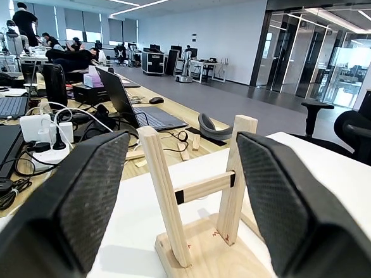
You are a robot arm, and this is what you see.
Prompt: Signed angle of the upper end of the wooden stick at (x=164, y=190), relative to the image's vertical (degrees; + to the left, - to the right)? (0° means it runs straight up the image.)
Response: 15

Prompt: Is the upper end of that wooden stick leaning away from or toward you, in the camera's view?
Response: toward me

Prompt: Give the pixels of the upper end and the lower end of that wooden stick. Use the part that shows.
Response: (x=147, y=126) and (x=184, y=268)

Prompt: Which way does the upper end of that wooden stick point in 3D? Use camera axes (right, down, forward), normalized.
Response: x=-0.16, y=-0.88, z=-0.45

